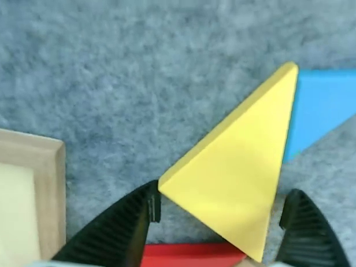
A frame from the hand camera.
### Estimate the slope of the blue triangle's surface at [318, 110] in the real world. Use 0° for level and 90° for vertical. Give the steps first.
Normal (right, down, forward): [-0.05, 0.44, -0.90]
Up: [-0.02, 0.44, -0.90]
Result: 2 degrees

